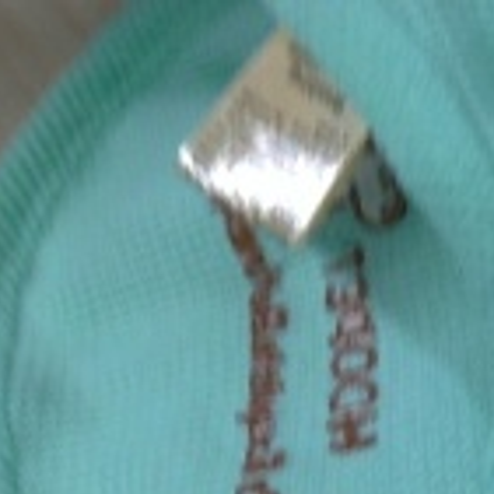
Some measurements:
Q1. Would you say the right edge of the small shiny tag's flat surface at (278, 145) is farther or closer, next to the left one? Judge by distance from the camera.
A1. Closer

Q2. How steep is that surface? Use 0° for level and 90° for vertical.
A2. 22 deg

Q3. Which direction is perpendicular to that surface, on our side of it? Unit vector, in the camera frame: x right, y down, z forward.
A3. [-0.53, -0.25, -0.81]

